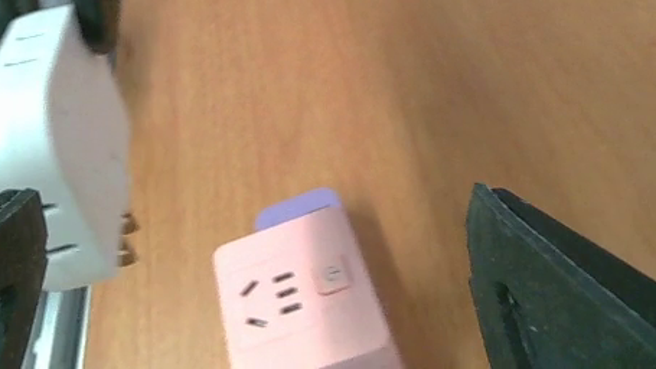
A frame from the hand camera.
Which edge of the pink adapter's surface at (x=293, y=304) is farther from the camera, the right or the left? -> left
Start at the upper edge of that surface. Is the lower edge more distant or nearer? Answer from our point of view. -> nearer
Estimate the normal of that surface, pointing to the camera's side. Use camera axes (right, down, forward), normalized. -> [-0.20, -0.50, -0.84]
